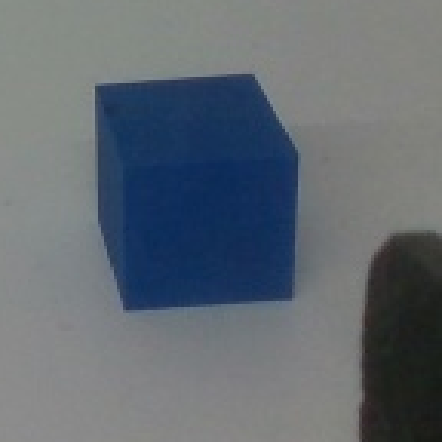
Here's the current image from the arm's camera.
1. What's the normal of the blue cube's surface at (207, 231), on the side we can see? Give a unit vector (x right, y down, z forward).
x=0.19, y=0.55, z=-0.81
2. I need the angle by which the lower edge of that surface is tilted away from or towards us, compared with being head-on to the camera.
35° away
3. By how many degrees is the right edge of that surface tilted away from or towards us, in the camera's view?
13° away
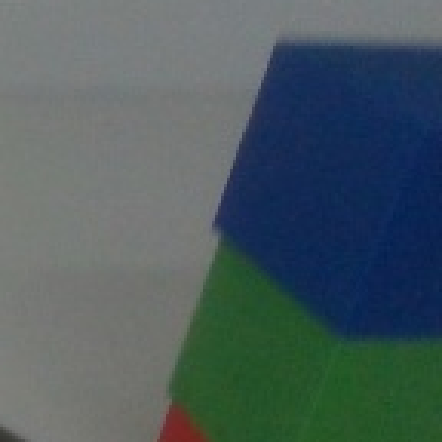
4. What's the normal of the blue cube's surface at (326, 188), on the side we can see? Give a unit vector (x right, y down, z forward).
x=-0.78, y=-0.03, z=-0.62
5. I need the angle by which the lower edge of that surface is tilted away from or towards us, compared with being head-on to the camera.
4° towards
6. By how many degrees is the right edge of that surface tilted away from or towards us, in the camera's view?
49° towards
